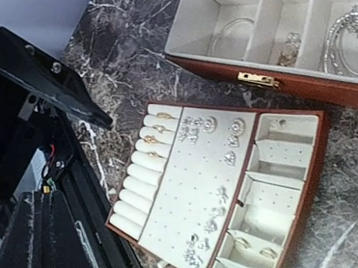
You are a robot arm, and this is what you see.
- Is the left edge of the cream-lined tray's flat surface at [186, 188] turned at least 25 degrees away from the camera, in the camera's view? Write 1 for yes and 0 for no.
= 1
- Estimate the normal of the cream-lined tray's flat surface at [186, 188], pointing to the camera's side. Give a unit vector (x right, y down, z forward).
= x=-0.66, y=-0.24, z=-0.71
